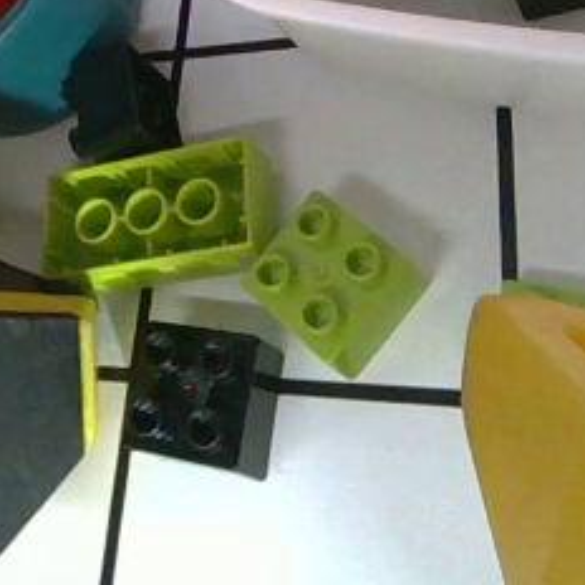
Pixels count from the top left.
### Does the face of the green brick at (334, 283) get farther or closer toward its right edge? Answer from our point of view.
Closer.

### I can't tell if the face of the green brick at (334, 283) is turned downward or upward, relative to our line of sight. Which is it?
Up.

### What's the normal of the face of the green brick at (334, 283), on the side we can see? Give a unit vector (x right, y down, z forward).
x=-0.32, y=-0.23, z=-0.92

